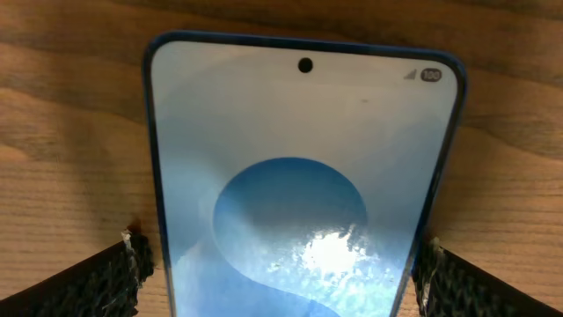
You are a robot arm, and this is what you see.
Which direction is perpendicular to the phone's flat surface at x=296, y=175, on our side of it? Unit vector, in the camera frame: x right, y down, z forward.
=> [-0.03, 0.38, -0.92]
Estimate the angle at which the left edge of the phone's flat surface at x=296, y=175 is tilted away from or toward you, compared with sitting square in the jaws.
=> away by 1 degree
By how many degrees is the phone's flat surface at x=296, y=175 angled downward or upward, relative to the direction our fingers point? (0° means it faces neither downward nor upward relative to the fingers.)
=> up by 3 degrees
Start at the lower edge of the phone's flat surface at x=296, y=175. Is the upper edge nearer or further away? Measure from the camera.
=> nearer
